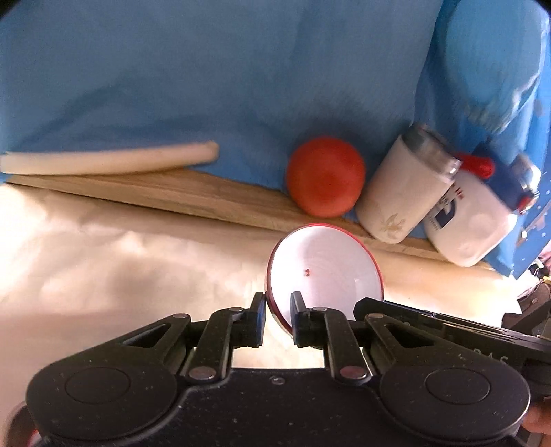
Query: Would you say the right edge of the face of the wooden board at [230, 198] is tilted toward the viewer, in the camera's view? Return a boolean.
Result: False
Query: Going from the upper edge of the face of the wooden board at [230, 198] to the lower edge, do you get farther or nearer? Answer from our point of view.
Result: Nearer.
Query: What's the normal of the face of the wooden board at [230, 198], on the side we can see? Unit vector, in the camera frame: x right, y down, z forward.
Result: [0.29, -0.62, -0.73]
